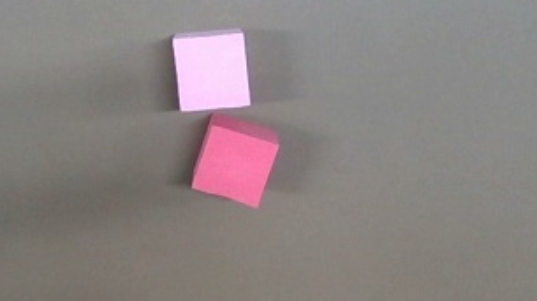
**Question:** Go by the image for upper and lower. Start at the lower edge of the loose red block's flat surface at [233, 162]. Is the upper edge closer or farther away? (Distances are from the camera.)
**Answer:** Closer.

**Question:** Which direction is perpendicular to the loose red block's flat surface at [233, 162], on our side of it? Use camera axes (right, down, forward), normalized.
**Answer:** x=0.03, y=0.24, z=-0.97

